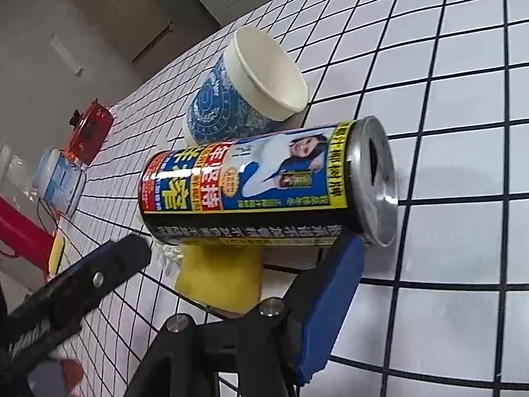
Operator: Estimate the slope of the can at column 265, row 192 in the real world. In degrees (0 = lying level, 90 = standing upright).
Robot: 12°
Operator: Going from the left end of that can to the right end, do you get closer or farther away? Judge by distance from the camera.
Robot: closer
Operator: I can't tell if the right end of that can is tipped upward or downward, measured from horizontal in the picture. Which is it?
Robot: up
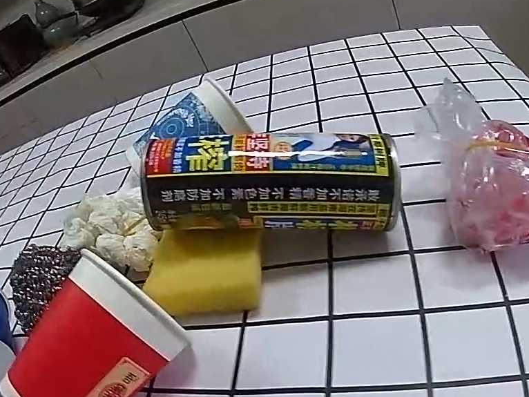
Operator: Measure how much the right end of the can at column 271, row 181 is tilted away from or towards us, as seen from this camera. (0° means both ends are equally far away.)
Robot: 2° towards
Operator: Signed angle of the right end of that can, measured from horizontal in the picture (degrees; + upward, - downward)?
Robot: -1
